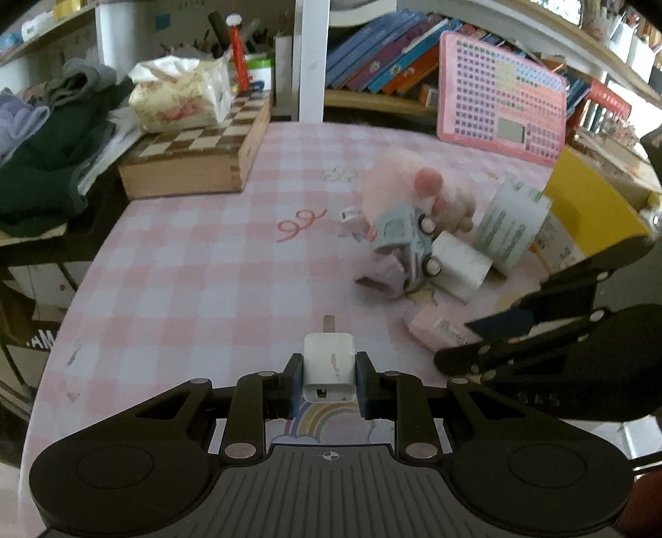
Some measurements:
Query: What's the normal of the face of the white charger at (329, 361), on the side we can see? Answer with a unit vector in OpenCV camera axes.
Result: [-0.04, -0.70, -0.71]
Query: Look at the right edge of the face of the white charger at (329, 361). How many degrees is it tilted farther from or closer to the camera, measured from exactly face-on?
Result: Closer to the camera by 3 deg
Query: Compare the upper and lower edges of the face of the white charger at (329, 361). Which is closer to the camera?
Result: The lower edge
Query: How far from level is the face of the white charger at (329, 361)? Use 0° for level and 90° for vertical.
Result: 7 deg
